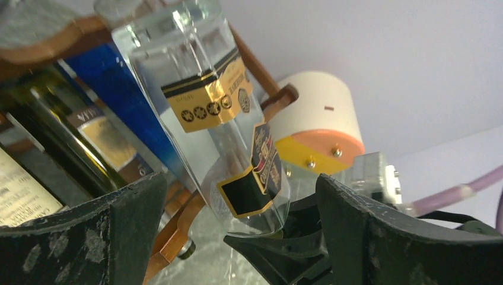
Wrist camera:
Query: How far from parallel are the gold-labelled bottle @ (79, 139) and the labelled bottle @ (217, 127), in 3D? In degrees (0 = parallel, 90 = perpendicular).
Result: 20 degrees
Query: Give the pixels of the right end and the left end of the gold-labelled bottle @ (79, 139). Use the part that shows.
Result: (131, 189) and (15, 77)
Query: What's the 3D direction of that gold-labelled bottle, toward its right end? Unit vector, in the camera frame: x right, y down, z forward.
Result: (0.62, 0.75, 0.24)
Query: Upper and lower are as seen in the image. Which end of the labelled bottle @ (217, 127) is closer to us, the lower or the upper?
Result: the upper end
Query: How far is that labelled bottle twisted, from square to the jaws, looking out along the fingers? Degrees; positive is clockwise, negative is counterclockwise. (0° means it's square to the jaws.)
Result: -22
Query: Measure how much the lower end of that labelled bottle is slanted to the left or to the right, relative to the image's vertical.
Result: to the right by 25 degrees
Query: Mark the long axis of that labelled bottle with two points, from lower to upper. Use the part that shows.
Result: (268, 235) and (162, 8)
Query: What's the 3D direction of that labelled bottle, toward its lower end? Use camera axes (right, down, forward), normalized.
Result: (0.34, 0.83, 0.44)
